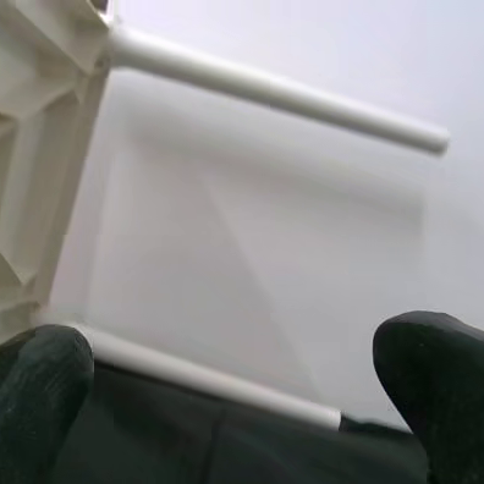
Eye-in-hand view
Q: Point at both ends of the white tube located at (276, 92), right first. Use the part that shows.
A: (448, 144) and (108, 42)
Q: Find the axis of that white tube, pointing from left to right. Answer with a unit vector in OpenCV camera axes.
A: (0.95, 0.26, 0.17)
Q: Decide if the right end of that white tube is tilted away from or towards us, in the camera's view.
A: Away
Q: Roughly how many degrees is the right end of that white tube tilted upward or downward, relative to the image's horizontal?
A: Down by 17°
